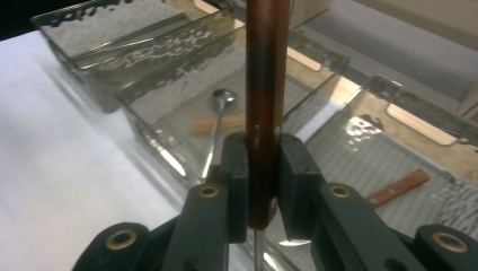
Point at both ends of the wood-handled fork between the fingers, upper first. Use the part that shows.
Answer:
(x=270, y=0) and (x=258, y=269)
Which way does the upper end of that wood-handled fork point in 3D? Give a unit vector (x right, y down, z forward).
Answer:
(0.01, -0.96, -0.30)
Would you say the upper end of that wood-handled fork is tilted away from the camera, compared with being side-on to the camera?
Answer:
No.
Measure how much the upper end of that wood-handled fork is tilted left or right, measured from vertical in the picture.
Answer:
3° right.
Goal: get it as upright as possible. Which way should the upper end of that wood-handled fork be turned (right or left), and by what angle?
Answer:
Turn it 14° right.
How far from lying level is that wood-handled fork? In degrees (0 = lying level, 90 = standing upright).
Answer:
54°.
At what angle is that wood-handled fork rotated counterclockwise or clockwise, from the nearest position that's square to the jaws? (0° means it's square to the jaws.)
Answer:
0°.
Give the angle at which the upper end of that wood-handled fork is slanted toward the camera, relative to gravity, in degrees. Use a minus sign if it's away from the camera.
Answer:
-34
